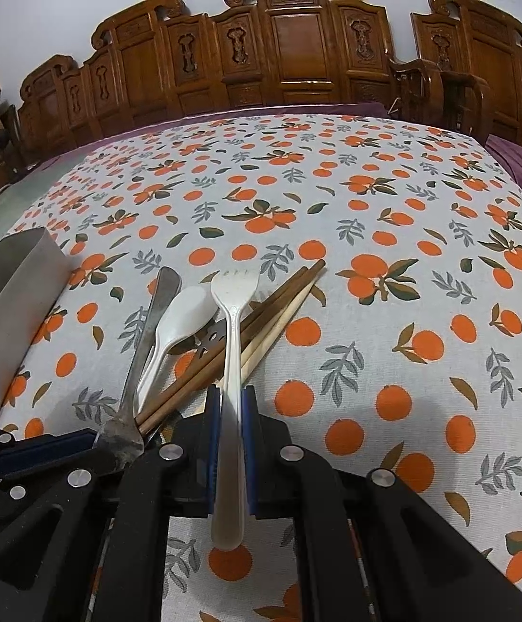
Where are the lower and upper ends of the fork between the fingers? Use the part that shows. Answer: x=230, y=550 and x=232, y=270
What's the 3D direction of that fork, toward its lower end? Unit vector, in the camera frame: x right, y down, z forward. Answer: x=0.06, y=0.74, z=-0.67
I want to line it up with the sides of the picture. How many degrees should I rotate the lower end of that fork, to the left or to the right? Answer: 0°
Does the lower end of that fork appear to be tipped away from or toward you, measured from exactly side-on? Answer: toward
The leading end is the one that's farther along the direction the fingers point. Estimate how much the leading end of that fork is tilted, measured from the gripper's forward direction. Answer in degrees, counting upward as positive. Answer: 35
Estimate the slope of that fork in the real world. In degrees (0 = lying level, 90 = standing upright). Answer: 4°
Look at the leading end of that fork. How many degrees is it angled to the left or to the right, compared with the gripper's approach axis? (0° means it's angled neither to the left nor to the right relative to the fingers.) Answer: 1° right
